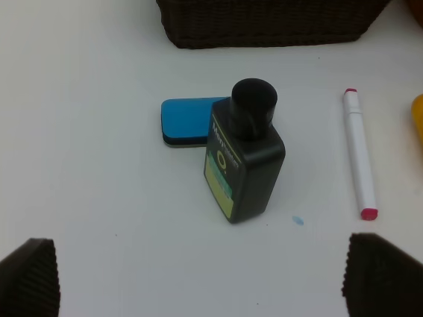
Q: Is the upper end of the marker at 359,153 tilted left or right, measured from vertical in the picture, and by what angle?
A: left by 9 deg
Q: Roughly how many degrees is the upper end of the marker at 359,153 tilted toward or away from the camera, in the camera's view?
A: away by 36 deg
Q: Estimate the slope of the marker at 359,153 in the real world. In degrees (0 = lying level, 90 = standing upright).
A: 2 deg
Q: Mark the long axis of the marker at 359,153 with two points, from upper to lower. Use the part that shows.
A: 348,88 and 370,220
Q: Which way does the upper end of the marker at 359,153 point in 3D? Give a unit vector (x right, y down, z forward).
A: (0.07, -0.82, 0.57)
